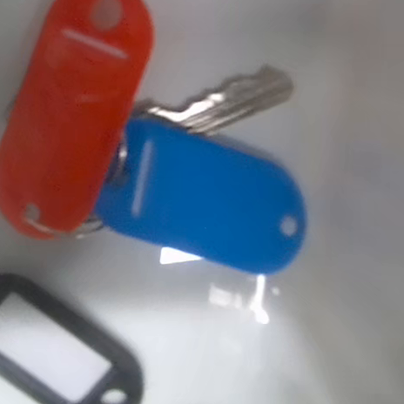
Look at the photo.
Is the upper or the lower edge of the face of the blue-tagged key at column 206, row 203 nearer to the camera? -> the upper edge
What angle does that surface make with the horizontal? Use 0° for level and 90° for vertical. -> 10°
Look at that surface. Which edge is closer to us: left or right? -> the left edge
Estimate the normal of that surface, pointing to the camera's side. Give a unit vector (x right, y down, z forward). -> [0.36, 0.29, -0.89]
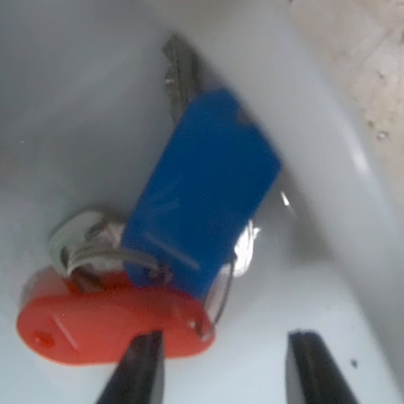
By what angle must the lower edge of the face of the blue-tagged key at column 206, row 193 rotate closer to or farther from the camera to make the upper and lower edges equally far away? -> turn it 23° closer to the camera
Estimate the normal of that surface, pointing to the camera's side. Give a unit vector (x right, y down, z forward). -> [-0.13, 0.40, -0.91]
